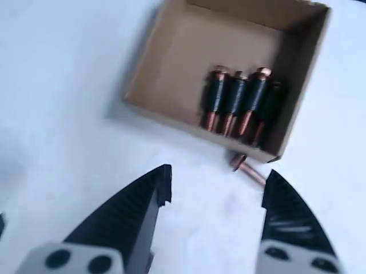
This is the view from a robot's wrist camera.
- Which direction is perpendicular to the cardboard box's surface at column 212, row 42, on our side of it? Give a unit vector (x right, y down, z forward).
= x=-0.11, y=-0.19, z=-0.98
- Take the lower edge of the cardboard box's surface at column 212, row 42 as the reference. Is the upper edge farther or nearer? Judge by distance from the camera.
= Farther.
